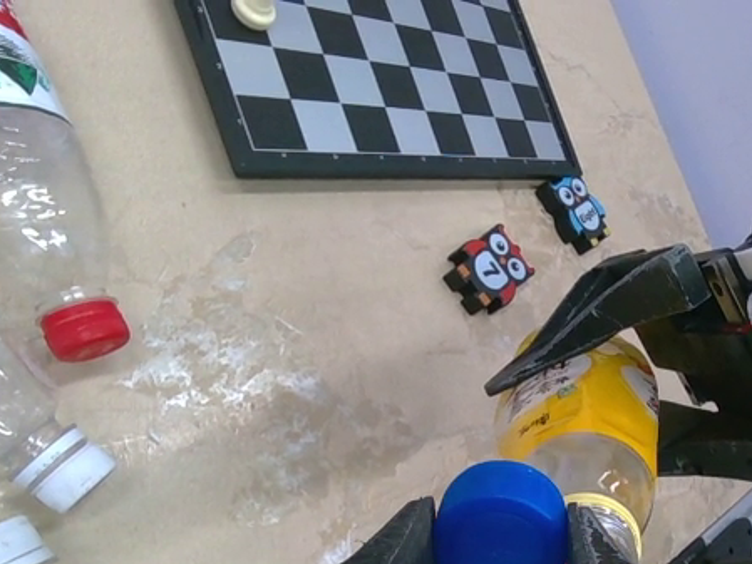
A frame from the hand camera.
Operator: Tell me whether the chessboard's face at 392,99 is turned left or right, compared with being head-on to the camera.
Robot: Right.
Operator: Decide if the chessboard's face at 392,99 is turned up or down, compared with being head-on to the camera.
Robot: Up.
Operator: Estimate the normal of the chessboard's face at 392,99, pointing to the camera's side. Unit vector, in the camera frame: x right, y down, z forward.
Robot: [0.47, -0.38, -0.80]
